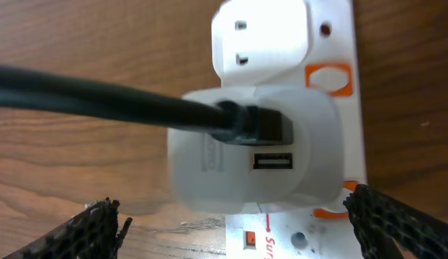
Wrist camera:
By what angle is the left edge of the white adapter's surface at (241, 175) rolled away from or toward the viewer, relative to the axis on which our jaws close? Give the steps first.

Normal (right, down, forward): x=-0.33, y=0.00, z=-0.94
Line between the fingertips: x=1.00, y=0.01, z=-0.01
Result: Away by 19°

